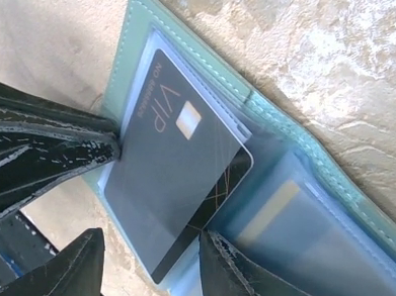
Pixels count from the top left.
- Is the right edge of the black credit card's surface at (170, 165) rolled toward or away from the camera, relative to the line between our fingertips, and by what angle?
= toward by 52 degrees
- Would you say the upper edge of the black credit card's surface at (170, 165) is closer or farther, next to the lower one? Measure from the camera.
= closer
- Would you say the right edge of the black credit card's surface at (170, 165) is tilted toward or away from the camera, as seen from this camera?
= toward
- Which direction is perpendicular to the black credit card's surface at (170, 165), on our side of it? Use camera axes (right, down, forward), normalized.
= (-0.72, 0.16, -0.67)
